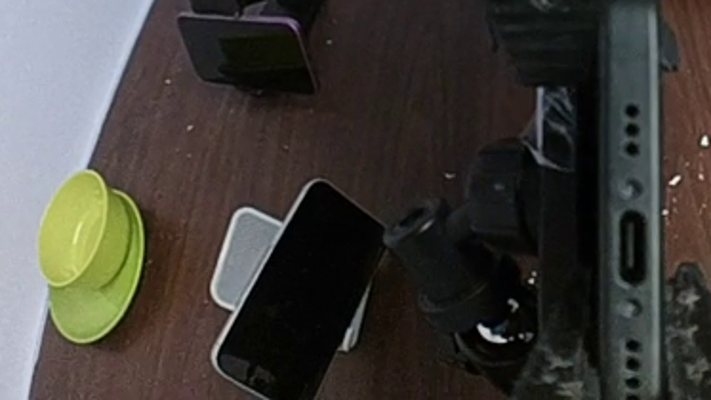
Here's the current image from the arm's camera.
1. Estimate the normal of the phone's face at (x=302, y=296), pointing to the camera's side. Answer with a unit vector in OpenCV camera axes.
[0.52, -0.05, -0.85]
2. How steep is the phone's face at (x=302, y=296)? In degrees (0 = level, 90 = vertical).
67°
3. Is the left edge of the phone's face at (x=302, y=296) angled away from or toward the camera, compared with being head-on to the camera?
Toward
